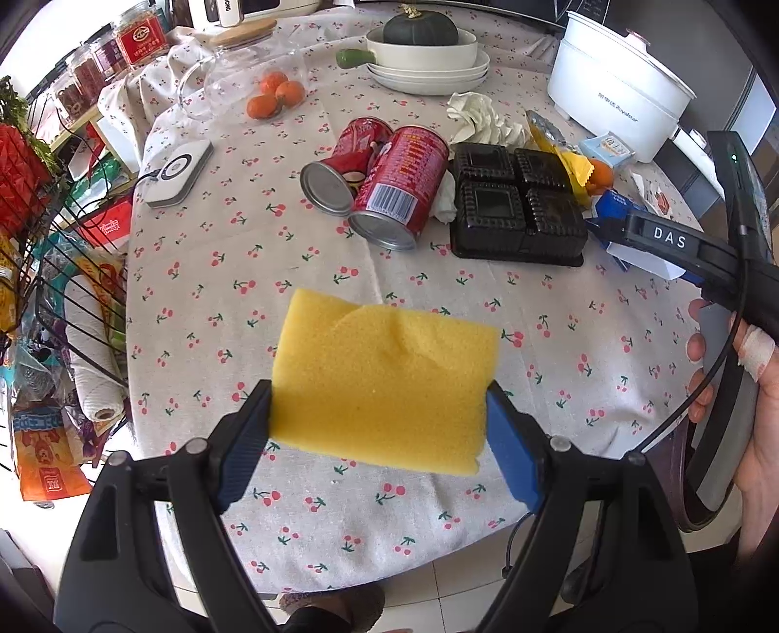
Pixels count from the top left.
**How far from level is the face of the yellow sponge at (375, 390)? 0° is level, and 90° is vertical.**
10 degrees

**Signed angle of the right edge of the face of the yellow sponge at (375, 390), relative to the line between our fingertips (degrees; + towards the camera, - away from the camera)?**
-1

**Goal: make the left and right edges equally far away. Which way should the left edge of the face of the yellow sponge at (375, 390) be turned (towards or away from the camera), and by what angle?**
turn it 2 degrees away from the camera

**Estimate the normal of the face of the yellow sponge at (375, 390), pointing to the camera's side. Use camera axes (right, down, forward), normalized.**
x=0.07, y=-0.19, z=-0.98

